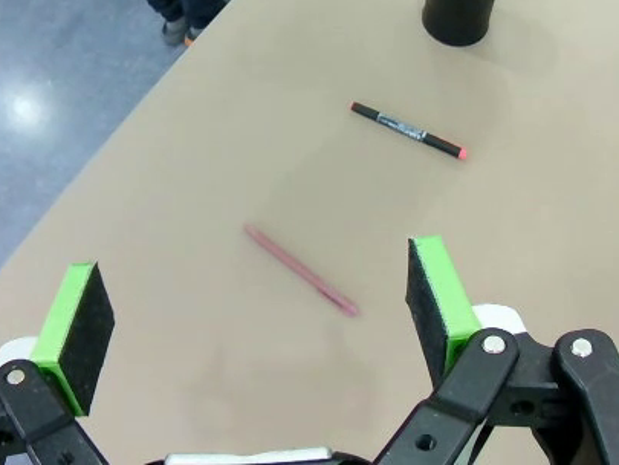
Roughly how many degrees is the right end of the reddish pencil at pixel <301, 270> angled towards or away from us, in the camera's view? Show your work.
Ends: right <356, 314>; left <245, 226>
Axis, left to right (right, down, forward): x=0.77, y=0.60, z=-0.21
Result: Towards us by 11 deg
